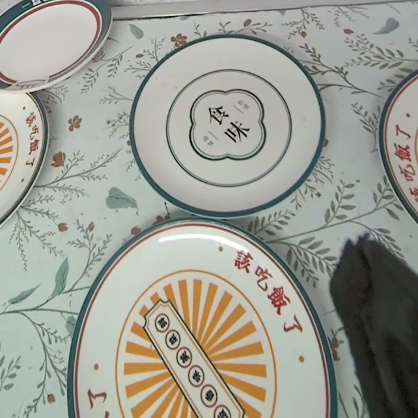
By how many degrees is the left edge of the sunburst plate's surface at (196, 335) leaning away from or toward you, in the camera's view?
Away from me by 9°.
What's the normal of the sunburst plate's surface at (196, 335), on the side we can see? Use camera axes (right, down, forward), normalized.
x=-0.13, y=-0.33, z=-0.93
